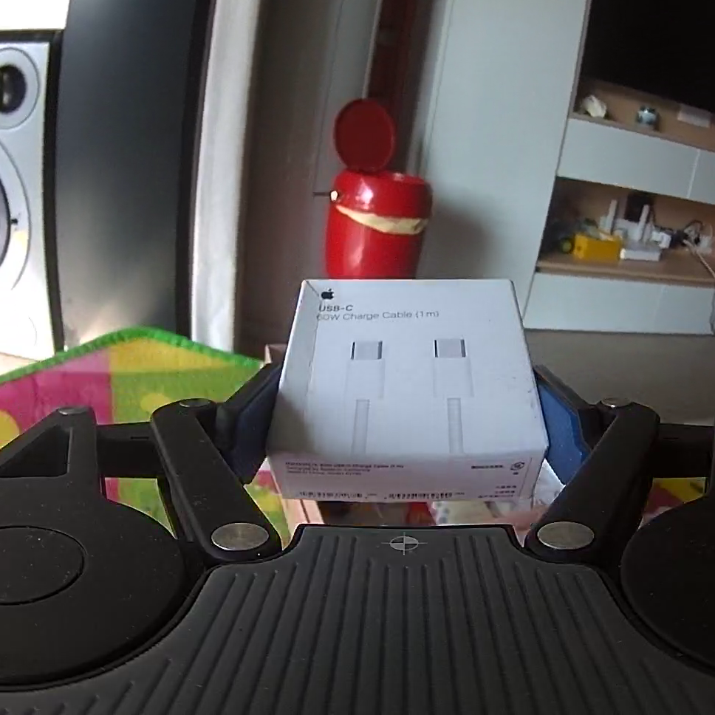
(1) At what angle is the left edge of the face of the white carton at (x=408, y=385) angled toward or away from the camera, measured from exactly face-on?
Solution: away by 2 deg
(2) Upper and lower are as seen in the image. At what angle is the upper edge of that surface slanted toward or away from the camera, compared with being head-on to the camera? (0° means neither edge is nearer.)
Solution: away by 36 deg
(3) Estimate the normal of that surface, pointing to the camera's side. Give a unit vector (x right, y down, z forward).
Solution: (-0.09, -0.63, -0.77)
